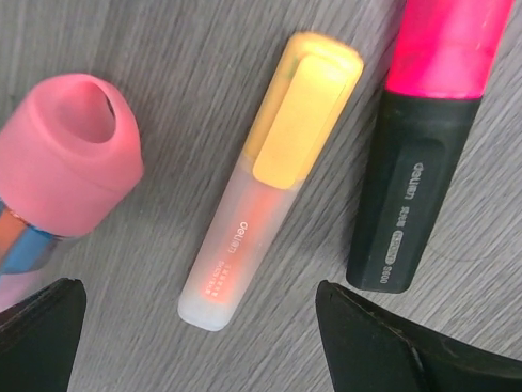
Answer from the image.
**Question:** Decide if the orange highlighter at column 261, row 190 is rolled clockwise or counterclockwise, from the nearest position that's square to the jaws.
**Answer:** Clockwise

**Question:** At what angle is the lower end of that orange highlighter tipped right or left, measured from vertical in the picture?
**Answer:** 25° left

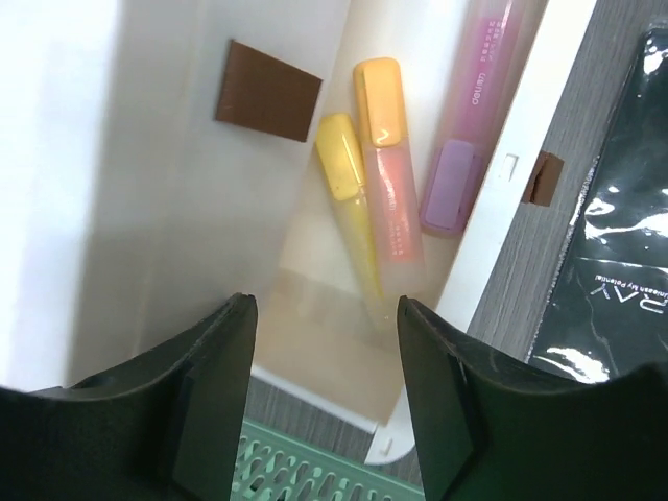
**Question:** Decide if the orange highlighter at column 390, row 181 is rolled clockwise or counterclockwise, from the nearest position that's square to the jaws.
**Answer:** Counterclockwise

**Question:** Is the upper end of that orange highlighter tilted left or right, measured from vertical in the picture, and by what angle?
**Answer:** 7° left

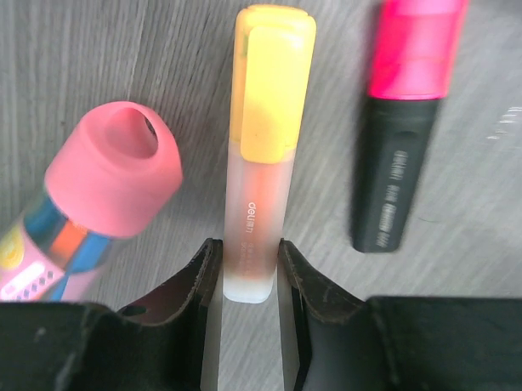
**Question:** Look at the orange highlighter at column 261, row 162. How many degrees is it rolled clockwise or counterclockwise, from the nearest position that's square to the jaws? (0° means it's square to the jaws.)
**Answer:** 5° clockwise

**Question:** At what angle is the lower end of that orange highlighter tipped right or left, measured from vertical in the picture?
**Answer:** 6° left

